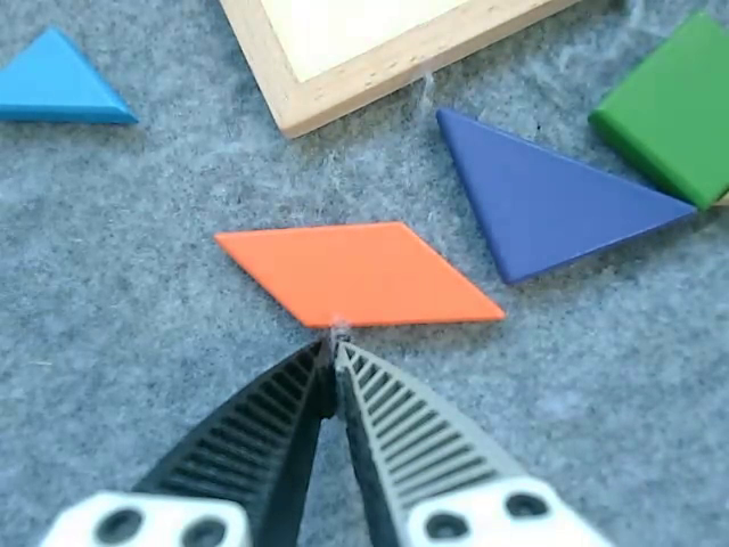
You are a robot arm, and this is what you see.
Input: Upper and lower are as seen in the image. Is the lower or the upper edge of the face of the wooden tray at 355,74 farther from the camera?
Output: The upper edge.
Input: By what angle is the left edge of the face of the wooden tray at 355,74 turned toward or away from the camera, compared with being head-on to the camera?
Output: Away from the camera by 8°.
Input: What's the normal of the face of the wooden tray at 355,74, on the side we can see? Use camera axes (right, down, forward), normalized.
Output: x=-0.12, y=-0.10, z=-0.99
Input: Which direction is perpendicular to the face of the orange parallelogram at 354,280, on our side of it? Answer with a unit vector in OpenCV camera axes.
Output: x=-0.10, y=-0.07, z=-0.99
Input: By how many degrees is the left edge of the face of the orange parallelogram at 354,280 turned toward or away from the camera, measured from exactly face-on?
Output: Away from the camera by 7°.
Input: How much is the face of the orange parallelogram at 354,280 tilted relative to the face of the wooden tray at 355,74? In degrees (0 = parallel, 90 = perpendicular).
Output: 2°.
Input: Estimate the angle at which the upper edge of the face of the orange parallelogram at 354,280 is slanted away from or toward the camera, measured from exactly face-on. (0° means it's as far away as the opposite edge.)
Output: Away from the camera by 3°.
